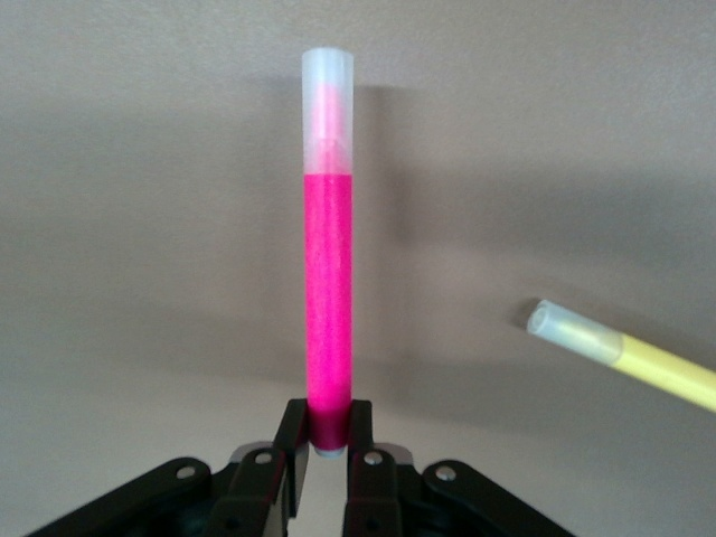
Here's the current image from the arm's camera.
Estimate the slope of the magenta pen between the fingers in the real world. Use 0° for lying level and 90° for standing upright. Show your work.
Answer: Ends: lower [328, 453]; upper [331, 48]
Axis, upper to lower (right, down, forward): (-0.02, 0.98, 0.19)
Up: (-0.11, 0.33, -0.94)
Result: 9 deg
